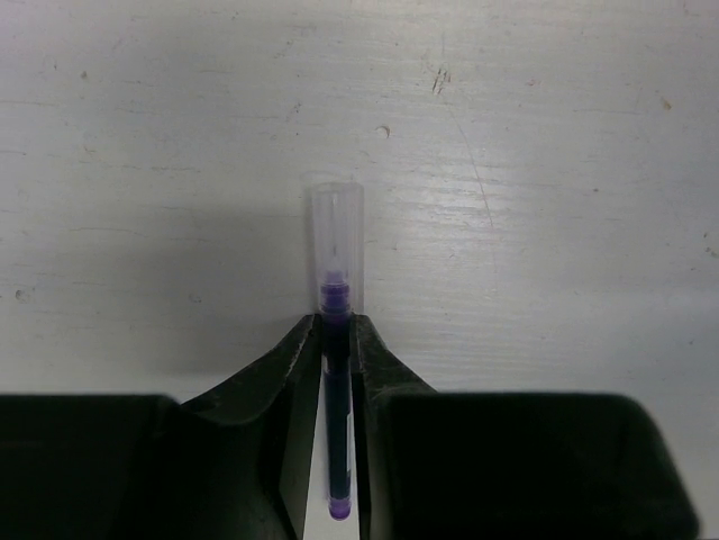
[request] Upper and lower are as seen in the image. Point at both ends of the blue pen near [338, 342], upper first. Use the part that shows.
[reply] [338, 182] and [338, 519]
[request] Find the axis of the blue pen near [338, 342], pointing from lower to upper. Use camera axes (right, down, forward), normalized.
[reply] [0.02, -0.93, -0.38]
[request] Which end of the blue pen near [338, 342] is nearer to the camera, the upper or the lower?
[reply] The upper end
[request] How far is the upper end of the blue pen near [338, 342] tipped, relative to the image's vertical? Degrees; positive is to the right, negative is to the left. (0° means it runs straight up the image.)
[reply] 0
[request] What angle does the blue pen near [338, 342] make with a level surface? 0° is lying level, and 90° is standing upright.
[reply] 3°
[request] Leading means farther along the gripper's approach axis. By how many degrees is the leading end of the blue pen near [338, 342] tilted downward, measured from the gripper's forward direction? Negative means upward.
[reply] -62
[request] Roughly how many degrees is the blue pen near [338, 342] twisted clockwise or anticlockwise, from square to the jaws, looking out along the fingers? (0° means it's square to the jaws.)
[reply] Clockwise by 1°
